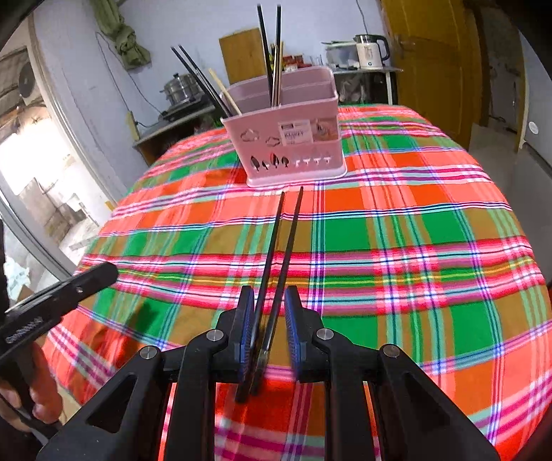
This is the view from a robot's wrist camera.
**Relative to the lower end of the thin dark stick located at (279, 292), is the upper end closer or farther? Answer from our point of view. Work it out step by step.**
Ends: upper (301, 186); lower (253, 394)
Axis, lower to upper (right, down, forward): (0.21, -0.75, 0.63)
Result: Farther.

